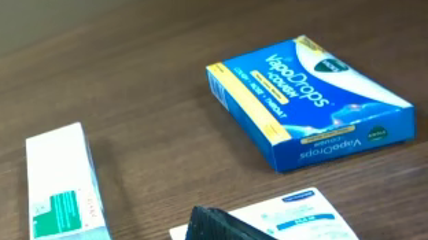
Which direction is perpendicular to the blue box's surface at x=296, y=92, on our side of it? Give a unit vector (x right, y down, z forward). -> [-0.14, -0.76, -0.64]
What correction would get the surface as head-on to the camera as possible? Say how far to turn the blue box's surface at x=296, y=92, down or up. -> turn it down by 52 degrees
